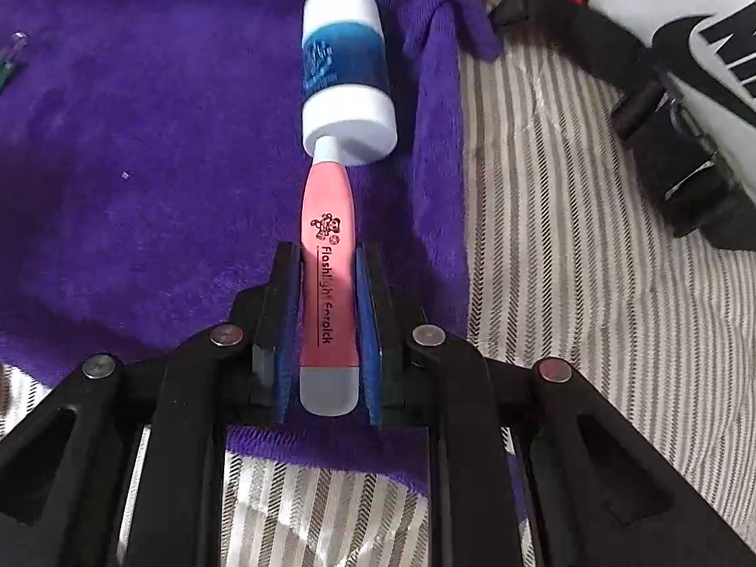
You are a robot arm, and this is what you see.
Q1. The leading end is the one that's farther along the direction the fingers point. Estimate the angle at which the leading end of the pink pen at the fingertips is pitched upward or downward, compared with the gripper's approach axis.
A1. Up by 46°

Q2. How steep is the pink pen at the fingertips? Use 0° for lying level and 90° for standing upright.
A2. 0°

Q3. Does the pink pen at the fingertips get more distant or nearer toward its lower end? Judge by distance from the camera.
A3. Nearer

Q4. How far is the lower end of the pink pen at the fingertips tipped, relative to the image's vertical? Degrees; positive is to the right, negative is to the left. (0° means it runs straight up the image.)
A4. 0

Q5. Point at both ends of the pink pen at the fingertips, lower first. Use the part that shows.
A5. <330, 415> and <328, 136>

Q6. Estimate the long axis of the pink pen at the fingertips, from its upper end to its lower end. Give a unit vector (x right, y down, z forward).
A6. x=0.05, y=0.98, z=-0.19

